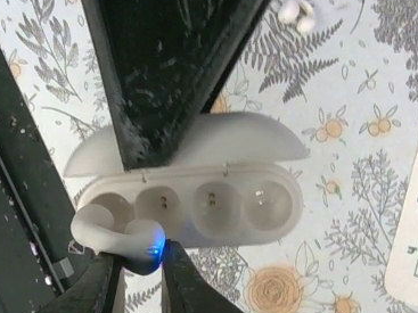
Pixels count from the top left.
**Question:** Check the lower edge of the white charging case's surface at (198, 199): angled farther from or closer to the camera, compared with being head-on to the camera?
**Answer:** Farther from the camera

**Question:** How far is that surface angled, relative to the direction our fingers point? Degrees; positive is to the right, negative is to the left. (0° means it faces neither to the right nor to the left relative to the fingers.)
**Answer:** 5

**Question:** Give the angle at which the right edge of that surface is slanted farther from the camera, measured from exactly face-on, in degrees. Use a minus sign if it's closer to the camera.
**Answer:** 10

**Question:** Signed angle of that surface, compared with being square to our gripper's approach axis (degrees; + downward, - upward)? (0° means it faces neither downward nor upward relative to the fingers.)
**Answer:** -35

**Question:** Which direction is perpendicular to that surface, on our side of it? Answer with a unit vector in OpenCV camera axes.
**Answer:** (0.19, 0.19, -0.96)

